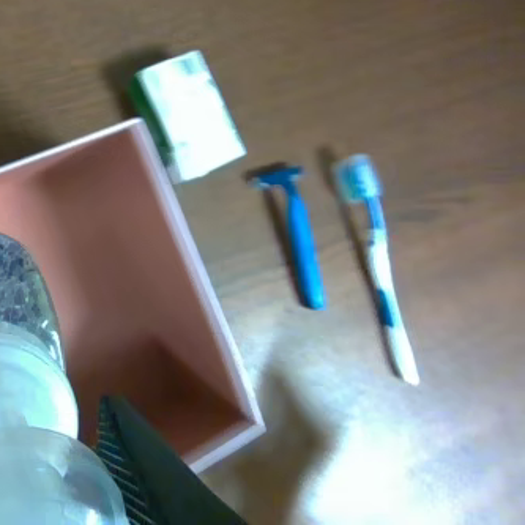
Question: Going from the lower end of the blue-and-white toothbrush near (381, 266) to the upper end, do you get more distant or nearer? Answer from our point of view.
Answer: Nearer

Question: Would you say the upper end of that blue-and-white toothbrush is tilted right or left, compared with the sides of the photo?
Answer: Left

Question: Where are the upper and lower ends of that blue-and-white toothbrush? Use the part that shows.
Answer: (358, 154) and (404, 384)

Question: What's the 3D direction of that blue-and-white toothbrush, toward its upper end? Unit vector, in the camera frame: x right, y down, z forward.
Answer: (-0.19, -0.96, -0.22)

